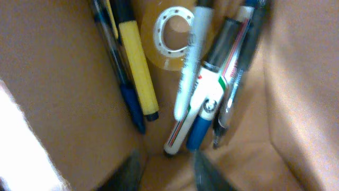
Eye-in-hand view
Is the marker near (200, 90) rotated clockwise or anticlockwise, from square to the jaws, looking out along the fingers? clockwise
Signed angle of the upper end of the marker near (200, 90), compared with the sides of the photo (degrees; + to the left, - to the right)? -25
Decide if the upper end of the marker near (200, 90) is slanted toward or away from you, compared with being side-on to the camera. toward me
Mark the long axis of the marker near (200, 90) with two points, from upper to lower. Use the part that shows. (234, 20) and (169, 155)
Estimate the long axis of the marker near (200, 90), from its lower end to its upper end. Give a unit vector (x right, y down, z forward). x=0.33, y=-0.85, z=-0.41
